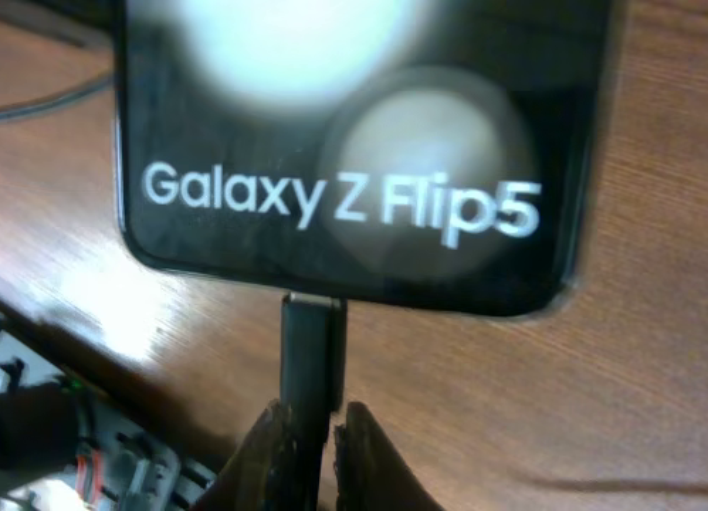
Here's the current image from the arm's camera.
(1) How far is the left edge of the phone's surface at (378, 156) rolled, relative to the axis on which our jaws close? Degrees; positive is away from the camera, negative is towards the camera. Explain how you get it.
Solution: Normal (right, down, forward): [-0.25, 0.14, -0.96]
Line between the fingertips: [1.00, 0.01, 0.07]
Result: 18
